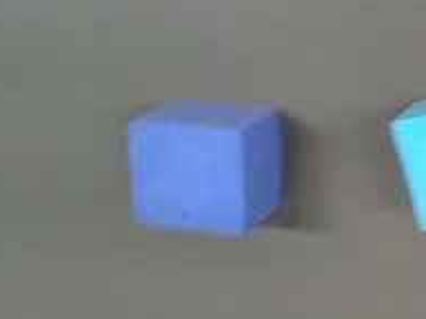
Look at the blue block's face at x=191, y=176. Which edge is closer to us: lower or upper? The upper edge
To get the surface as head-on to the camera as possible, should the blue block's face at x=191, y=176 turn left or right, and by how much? Turn it 26° right
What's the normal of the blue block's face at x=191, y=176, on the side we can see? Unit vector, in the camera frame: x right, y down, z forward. (-0.41, 0.24, -0.88)
